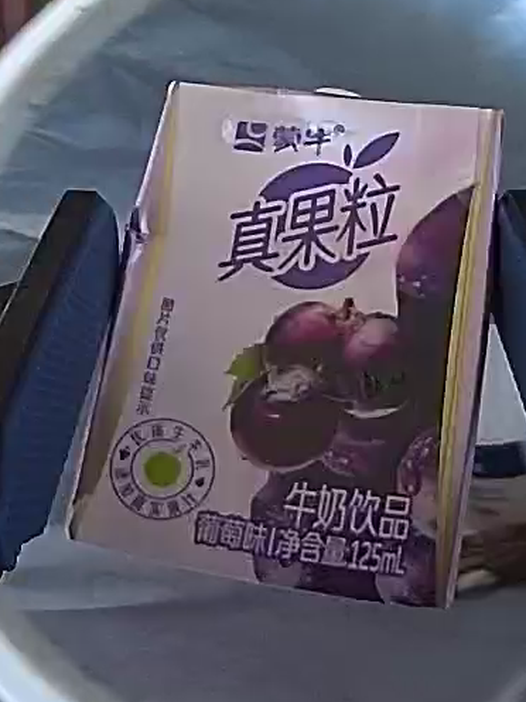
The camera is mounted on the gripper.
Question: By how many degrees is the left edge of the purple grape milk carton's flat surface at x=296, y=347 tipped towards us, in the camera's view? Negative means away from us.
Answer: -8

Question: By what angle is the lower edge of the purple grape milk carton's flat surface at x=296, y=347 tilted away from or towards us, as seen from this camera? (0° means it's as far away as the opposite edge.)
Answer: Towards by 10 degrees.

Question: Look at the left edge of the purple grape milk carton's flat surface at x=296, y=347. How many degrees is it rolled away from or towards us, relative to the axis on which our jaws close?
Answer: Away by 8 degrees.

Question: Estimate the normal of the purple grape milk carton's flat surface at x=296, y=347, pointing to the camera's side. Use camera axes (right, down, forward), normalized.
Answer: [-0.17, -0.16, -0.97]

